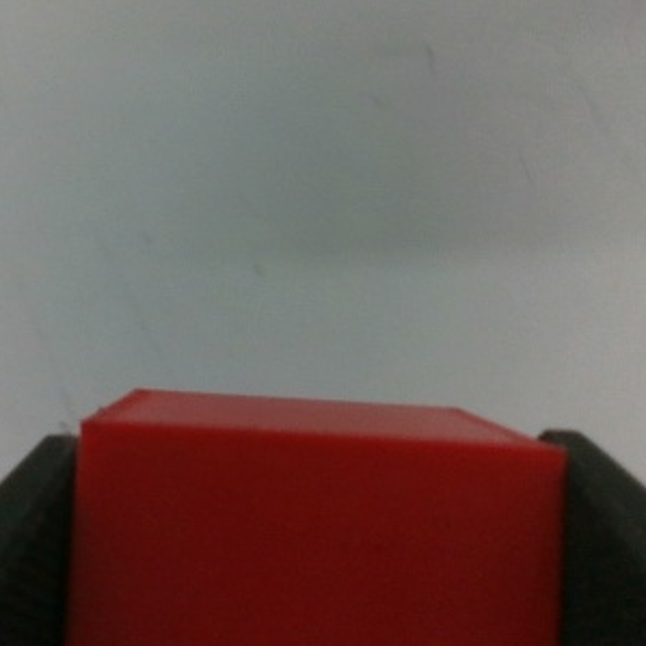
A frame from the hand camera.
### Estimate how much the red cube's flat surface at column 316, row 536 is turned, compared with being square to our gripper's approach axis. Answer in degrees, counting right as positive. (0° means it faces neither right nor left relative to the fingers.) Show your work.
Normal (right, down, forward): [0.12, -0.05, -0.99]
Fingers: [-0.07, -0.41, 0.91]
Result: 3

